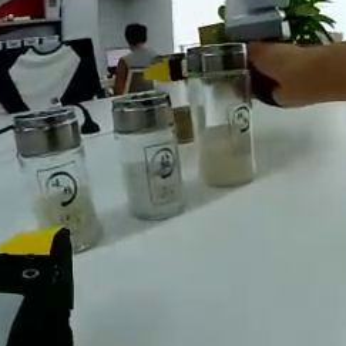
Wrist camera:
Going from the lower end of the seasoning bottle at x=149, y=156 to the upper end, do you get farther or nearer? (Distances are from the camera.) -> nearer
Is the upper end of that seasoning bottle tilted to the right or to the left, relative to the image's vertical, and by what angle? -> 9 degrees left
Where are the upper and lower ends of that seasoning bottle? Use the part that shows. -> x=140, y=92 and x=161, y=219
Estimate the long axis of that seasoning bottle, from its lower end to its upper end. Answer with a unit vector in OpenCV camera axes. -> x=-0.15, y=-0.95, z=-0.27
